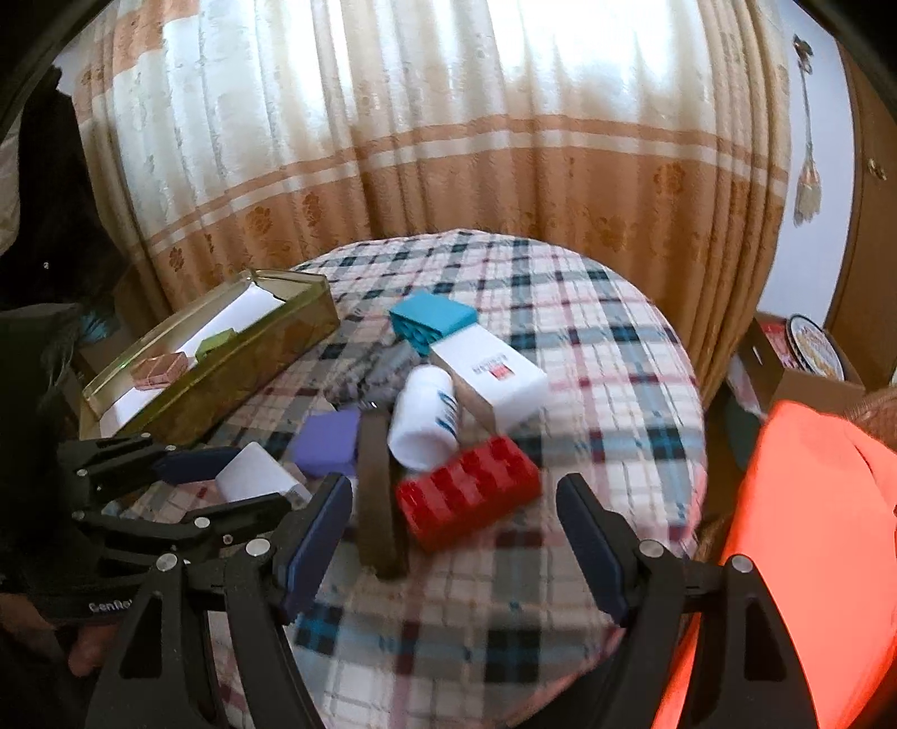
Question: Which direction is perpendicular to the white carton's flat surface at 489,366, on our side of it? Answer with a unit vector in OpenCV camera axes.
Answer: x=-0.19, y=-0.78, z=-0.60

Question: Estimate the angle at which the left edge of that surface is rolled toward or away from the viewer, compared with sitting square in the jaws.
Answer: 11° away from the viewer

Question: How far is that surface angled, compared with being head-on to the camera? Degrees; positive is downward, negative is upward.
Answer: -51

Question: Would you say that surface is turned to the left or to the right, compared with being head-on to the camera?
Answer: To the left

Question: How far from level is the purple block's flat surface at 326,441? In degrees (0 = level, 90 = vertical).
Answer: 2°

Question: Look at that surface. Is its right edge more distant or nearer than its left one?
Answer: Nearer

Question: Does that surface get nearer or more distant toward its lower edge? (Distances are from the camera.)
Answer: Nearer

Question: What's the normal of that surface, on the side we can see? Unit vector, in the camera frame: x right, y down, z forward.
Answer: x=-0.16, y=-0.77, z=-0.62

